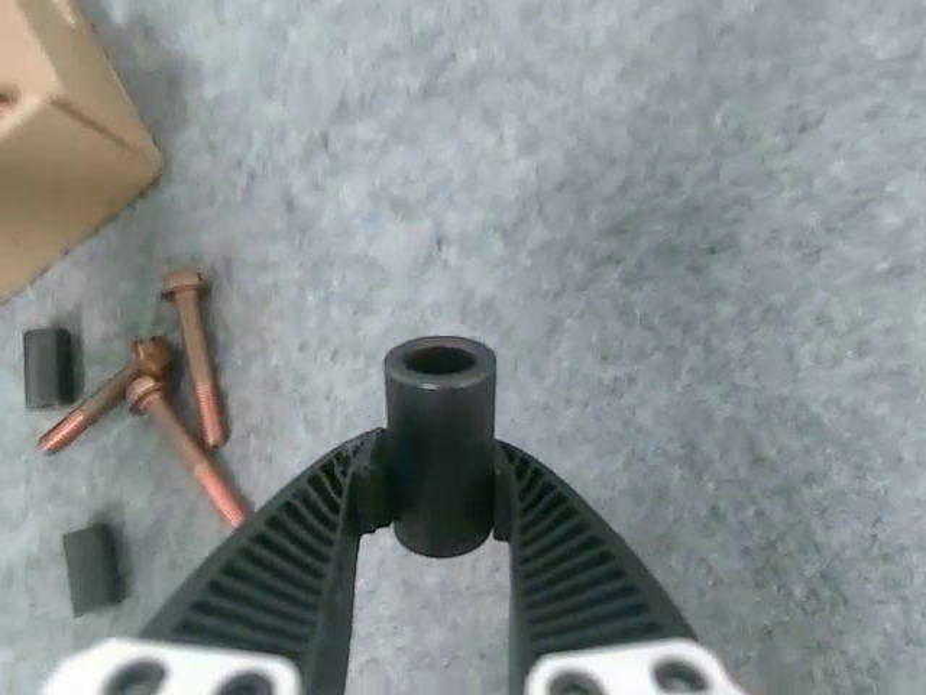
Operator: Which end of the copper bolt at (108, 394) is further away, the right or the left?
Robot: left
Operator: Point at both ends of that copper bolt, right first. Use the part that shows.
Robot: (168, 342) and (42, 451)
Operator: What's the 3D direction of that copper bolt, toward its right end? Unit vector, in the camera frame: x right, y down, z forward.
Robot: [0.78, -0.59, -0.21]
